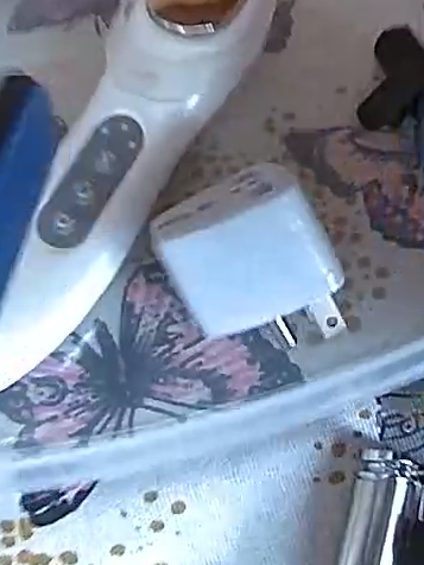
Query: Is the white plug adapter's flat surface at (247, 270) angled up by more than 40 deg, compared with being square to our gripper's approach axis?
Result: no
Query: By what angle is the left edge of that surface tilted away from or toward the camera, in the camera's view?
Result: 2 deg away
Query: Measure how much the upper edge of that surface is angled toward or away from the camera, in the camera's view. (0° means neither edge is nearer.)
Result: 24 deg toward
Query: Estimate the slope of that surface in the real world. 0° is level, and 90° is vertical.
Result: 43 deg
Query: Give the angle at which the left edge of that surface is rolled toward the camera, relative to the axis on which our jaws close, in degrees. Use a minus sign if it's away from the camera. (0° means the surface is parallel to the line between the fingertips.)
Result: -3
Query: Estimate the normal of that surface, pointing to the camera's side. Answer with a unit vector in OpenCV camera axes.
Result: [-0.08, 0.43, -0.90]
